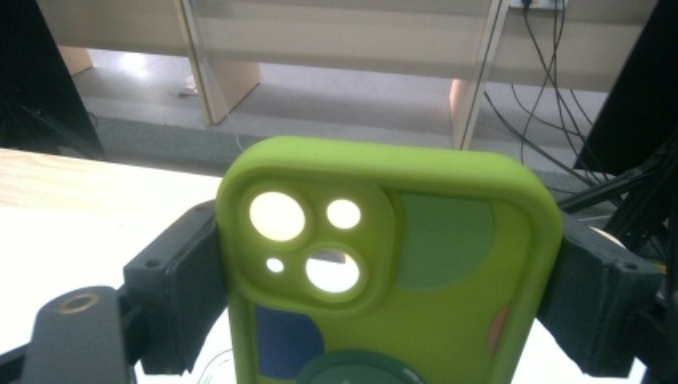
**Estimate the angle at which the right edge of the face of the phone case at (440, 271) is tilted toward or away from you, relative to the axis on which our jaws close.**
toward by 6 degrees

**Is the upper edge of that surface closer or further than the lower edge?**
closer

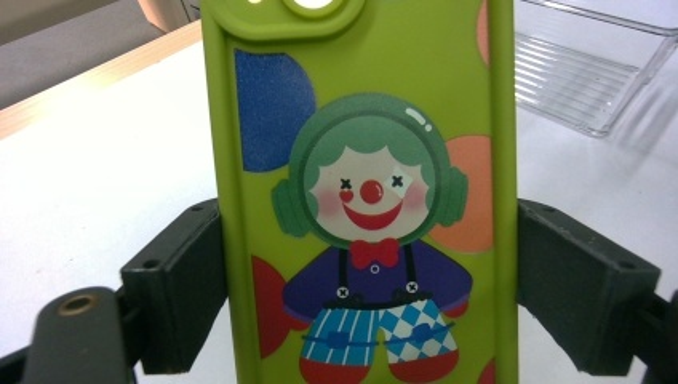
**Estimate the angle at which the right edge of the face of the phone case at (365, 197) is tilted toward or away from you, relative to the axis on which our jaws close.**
away by 1 degree

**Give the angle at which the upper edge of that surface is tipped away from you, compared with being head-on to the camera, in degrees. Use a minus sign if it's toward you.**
-8

